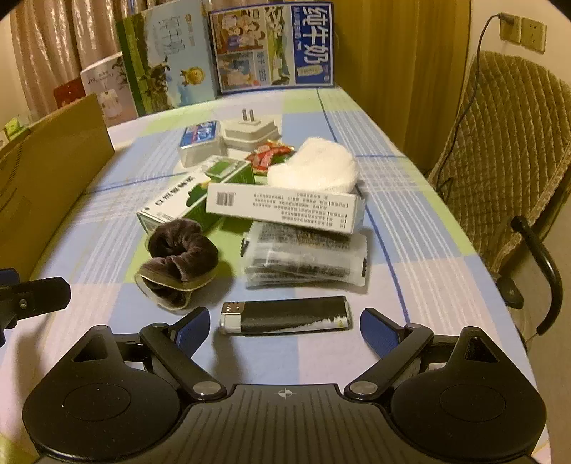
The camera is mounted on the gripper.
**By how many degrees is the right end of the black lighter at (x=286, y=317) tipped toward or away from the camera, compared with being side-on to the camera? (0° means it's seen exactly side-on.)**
toward by 4°

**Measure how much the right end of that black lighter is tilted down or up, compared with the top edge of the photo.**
up by 2°

